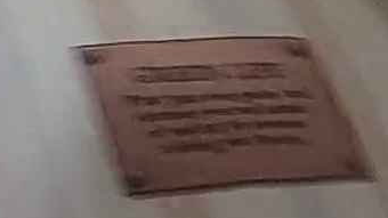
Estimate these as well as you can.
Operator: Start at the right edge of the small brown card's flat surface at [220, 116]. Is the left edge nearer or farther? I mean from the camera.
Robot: Nearer.
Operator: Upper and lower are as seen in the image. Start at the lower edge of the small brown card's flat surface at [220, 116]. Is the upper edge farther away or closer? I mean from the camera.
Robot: Farther away.
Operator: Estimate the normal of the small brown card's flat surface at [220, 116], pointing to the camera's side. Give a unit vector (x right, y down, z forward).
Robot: (0.23, -0.61, -0.76)
